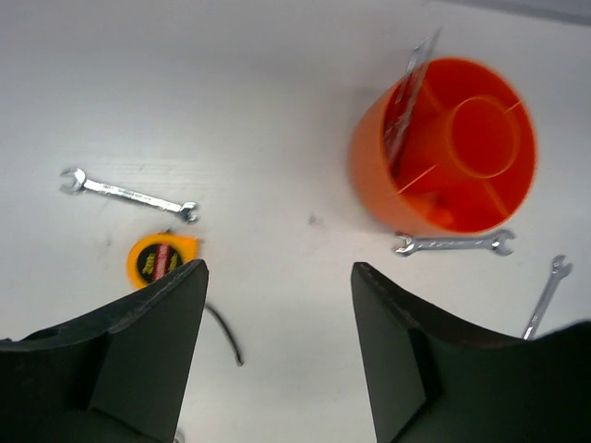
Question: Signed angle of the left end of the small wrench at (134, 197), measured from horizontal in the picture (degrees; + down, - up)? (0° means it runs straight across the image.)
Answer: -15

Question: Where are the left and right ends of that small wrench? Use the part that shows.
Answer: (59, 177) and (199, 215)

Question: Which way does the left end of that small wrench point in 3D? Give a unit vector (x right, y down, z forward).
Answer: (-0.94, -0.27, -0.19)

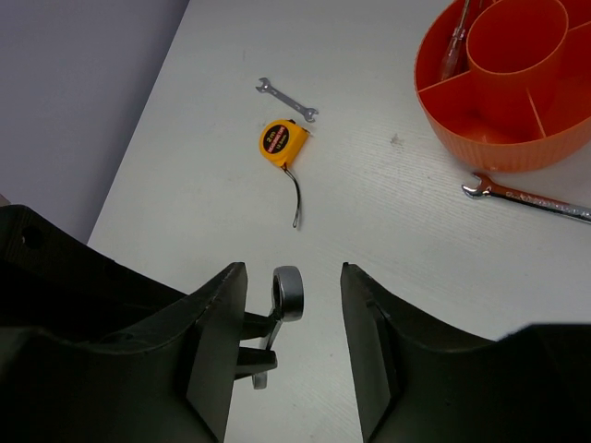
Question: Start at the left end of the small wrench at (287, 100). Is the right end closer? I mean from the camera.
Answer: Yes.

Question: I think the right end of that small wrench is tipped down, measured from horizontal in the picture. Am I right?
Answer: Yes.

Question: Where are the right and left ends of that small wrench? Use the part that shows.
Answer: (316, 118) and (258, 81)

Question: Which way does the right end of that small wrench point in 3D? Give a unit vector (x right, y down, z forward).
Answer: (0.63, 0.57, -0.52)

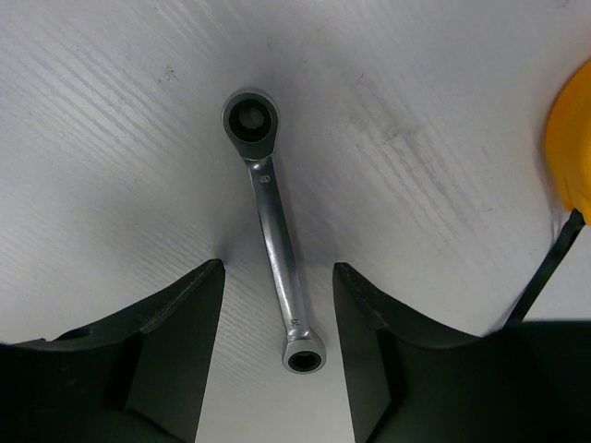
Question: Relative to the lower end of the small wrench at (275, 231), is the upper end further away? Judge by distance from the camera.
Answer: No.

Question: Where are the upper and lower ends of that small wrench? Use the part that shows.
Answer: (243, 89) and (307, 373)

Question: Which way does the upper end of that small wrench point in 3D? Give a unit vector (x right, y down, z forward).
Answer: (-0.16, -0.85, -0.50)

